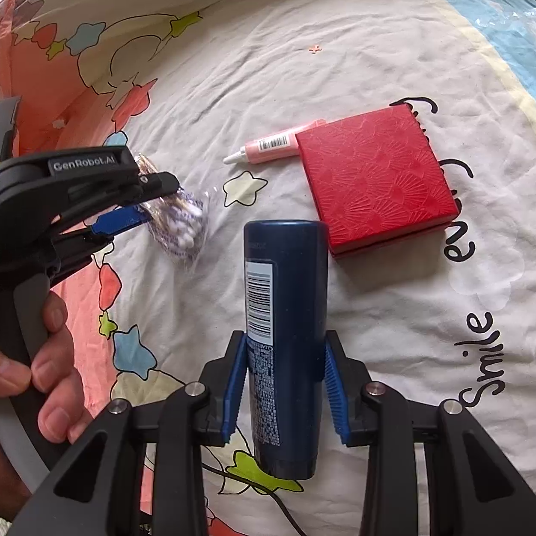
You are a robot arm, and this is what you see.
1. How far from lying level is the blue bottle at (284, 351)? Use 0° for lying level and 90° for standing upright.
6 degrees
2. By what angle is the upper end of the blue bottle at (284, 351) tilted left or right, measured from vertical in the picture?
0 degrees
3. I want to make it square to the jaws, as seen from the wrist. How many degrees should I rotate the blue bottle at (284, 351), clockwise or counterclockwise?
0 degrees
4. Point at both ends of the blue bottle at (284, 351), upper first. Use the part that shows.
(284, 220) and (283, 480)
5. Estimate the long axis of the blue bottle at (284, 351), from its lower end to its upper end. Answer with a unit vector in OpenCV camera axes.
x=0.00, y=-1.00, z=-0.06
